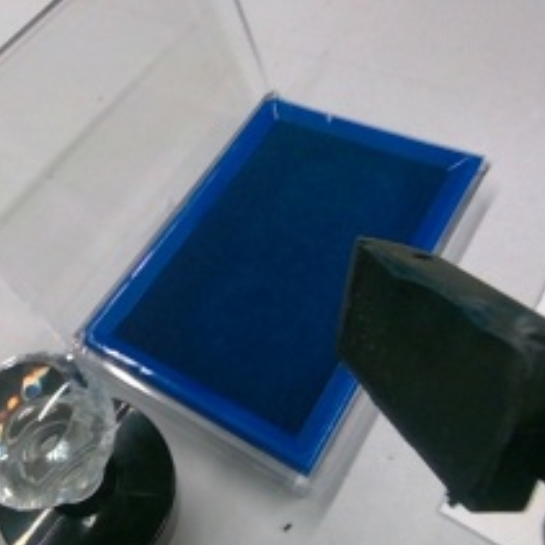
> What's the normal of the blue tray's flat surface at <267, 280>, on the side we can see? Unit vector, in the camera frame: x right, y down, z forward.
x=0.06, y=-0.57, z=-0.82
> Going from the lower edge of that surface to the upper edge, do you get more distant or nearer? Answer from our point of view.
More distant.
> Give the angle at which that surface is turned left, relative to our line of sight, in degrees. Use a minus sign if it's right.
-4
